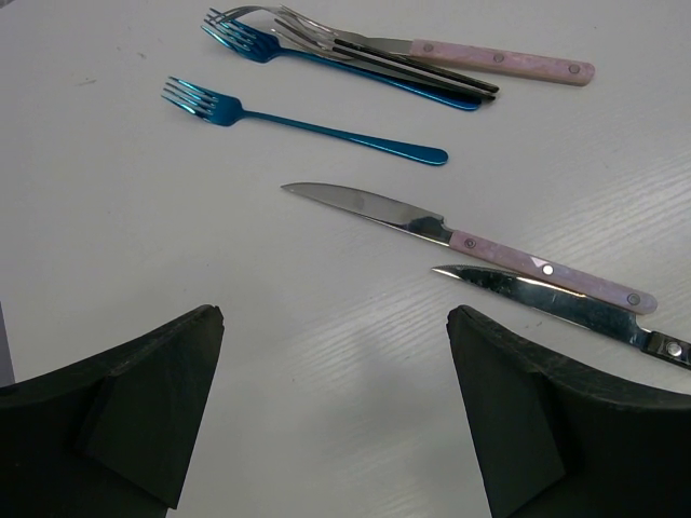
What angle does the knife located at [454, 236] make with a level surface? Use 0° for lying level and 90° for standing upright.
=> 2°
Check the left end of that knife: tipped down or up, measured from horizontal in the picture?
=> up
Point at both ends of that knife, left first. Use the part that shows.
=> [285, 175] and [654, 310]
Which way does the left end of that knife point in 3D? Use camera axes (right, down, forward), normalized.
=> (-0.88, -0.36, 0.32)
